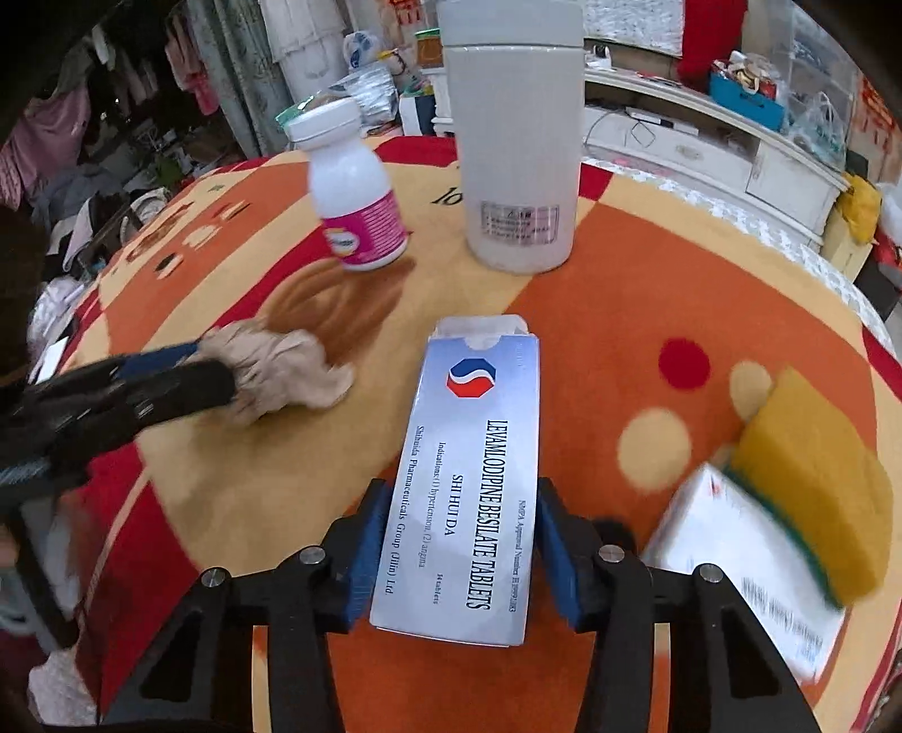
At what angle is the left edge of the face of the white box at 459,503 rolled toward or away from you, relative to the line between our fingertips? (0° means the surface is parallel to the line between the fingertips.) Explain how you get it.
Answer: Normal (right, down, forward): [-0.19, -0.62, -0.76]
Line between the fingertips: [1.00, 0.00, -0.01]
Result: 11° away
